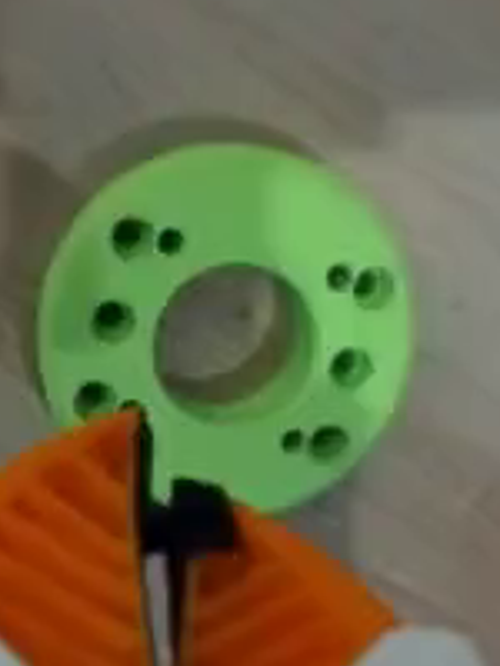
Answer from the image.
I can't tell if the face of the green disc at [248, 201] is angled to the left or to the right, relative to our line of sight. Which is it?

Right

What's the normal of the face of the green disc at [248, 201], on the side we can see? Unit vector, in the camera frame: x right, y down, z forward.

x=0.21, y=0.23, z=-0.95

